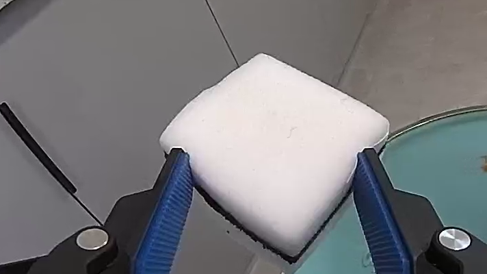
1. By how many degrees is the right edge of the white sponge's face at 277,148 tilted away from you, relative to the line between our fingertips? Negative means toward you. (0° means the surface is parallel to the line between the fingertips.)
-3
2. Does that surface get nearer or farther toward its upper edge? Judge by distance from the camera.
farther
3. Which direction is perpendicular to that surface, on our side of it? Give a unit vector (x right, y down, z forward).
[-0.08, -0.58, -0.81]
